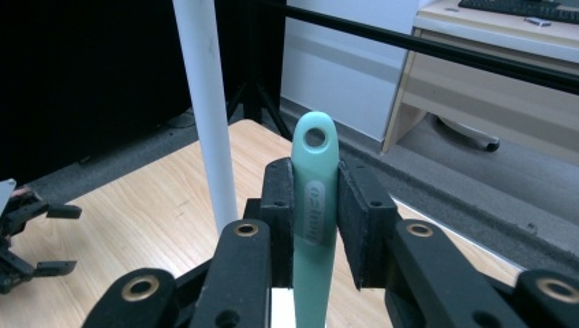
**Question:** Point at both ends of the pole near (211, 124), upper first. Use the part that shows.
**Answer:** (192, 0) and (229, 235)

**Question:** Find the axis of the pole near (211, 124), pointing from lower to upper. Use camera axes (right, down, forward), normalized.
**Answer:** (0.01, -0.83, -0.56)

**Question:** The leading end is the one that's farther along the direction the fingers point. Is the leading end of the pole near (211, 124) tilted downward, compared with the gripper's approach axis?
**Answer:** yep

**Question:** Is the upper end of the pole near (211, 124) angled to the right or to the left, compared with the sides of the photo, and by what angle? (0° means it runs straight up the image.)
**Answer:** left by 9 degrees

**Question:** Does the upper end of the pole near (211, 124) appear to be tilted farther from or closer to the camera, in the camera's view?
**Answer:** closer

